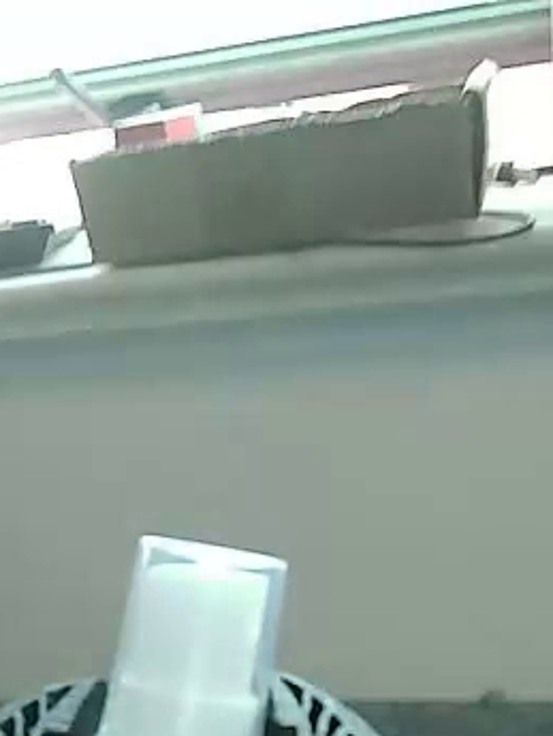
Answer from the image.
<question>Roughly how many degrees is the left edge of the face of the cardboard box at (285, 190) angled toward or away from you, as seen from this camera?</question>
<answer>Away from me by 7 deg.</answer>
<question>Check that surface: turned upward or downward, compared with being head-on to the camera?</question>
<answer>Downward.</answer>
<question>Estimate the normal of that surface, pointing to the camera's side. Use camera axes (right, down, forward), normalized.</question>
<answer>x=-0.12, y=0.33, z=-0.94</answer>
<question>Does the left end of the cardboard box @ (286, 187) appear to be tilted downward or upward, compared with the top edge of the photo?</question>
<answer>Downward.</answer>
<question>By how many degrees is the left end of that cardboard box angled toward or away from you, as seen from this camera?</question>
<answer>Away from me by 8 deg.</answer>
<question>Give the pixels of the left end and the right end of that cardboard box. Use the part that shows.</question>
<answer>(83, 225) and (500, 147)</answer>
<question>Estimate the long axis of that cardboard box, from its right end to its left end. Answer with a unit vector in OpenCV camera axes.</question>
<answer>x=-0.98, y=0.13, z=0.17</answer>
